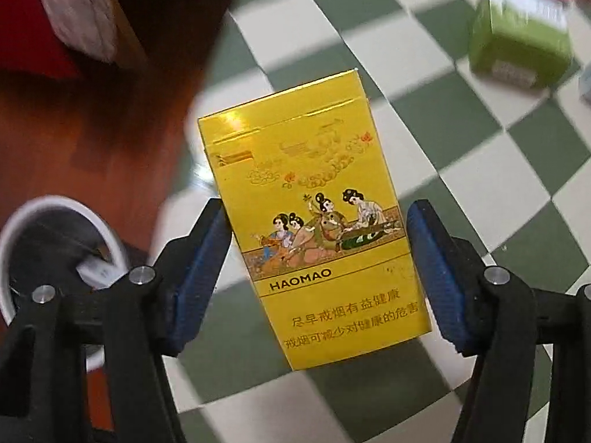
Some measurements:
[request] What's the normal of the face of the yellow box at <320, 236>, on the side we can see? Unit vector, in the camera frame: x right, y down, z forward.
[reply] x=-0.04, y=0.22, z=-0.97
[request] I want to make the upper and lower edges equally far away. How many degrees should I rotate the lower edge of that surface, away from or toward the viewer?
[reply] Turn it 15° toward the viewer.
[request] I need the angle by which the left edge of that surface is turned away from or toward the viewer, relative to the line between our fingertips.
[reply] 1° toward.
